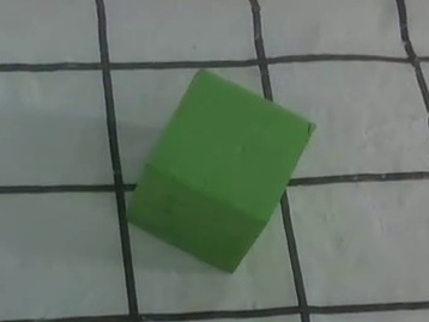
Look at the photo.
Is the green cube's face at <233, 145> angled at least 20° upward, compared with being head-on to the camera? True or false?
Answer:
true
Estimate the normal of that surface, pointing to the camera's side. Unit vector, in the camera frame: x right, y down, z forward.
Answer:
(0.25, -0.45, -0.86)
